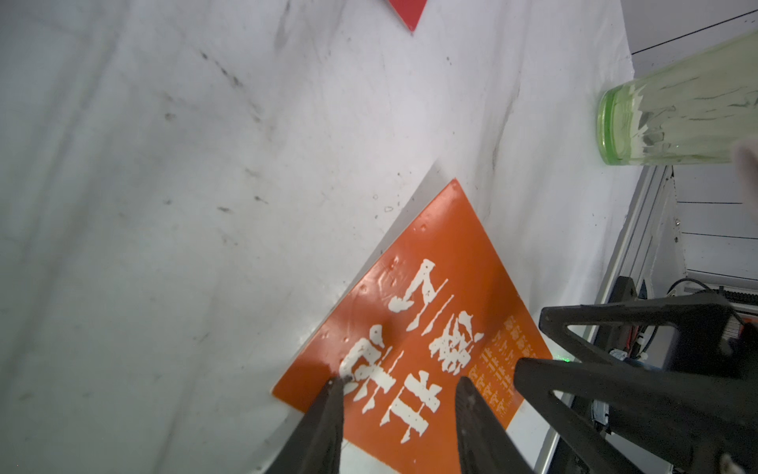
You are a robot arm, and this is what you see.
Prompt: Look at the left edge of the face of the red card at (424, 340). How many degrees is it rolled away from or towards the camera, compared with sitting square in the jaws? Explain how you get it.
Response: Normal (right, down, forward): (0.52, 0.08, -0.85)
Line between the fingertips: (1.00, 0.00, -0.04)
Result: towards by 34 deg

